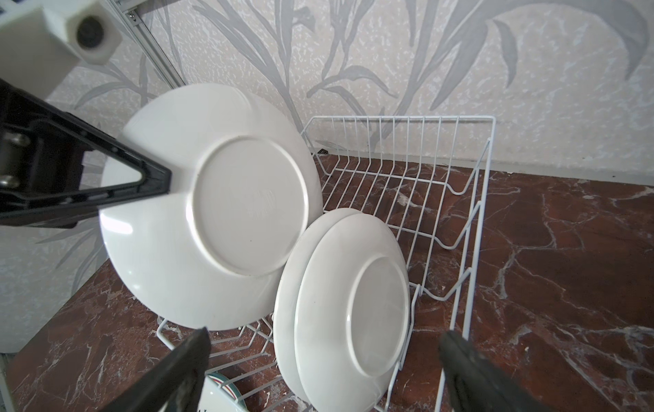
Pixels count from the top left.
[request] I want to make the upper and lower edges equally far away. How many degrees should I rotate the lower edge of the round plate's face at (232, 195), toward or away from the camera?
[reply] turn it 4° away from the camera
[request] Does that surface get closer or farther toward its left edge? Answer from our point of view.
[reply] closer
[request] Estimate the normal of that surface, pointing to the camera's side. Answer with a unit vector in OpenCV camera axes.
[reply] (0.66, -0.03, -0.75)
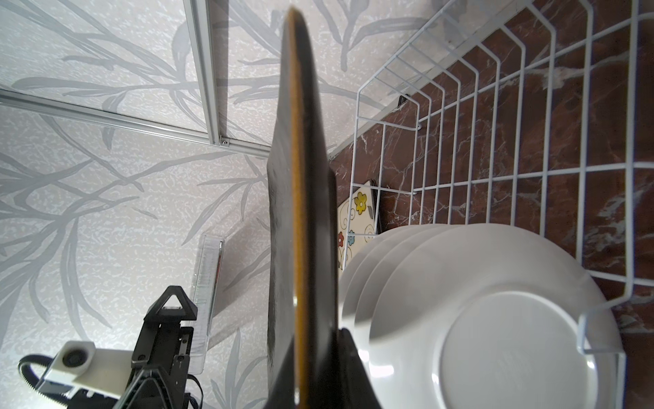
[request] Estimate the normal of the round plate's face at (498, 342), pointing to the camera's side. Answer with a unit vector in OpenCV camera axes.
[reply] (0.02, -0.08, -1.00)
